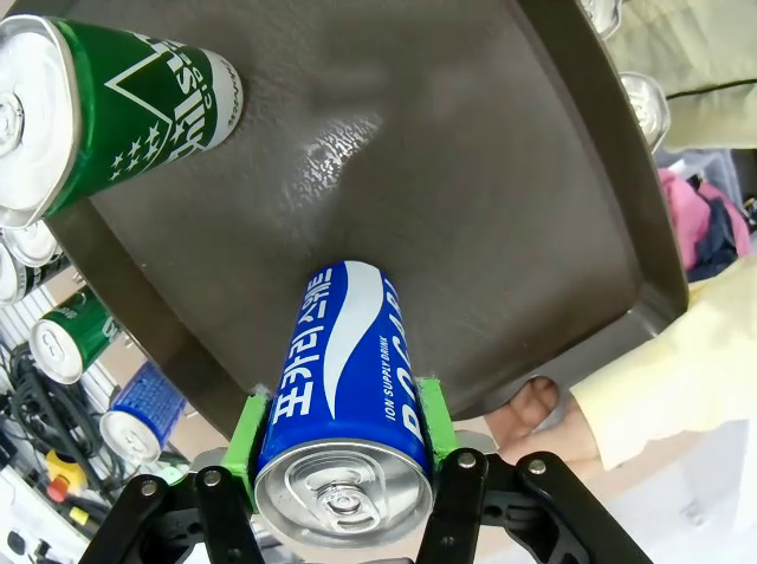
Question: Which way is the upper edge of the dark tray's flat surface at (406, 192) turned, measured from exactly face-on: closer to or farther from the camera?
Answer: closer to the camera

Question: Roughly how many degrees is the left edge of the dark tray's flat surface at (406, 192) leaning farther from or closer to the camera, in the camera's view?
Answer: closer to the camera by 6°

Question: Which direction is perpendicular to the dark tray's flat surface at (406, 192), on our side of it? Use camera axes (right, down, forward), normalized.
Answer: (0.05, 0.41, -0.91)

